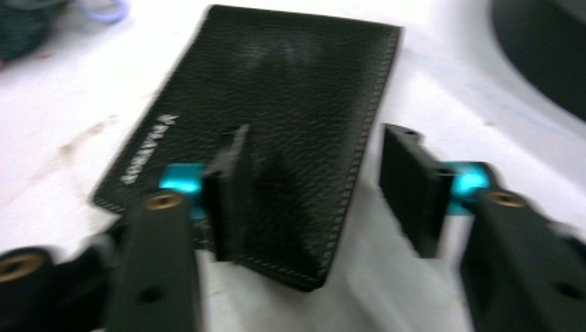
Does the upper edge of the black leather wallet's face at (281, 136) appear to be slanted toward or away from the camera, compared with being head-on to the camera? away from the camera
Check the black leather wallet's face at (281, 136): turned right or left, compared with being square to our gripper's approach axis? left
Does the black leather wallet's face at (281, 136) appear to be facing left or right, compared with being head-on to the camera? left
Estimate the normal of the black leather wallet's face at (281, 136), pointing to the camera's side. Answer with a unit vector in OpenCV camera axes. x=-0.19, y=-0.44, z=-0.88
